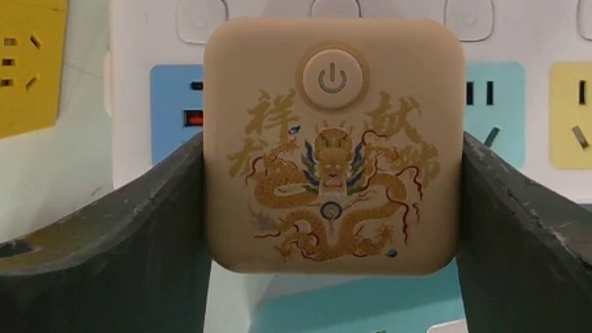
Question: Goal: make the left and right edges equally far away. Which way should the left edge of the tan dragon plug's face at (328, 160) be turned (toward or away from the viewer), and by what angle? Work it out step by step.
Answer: Normal (right, down, forward): (-0.07, 0.16, -0.99)
Result: Turn it toward the viewer by 1°

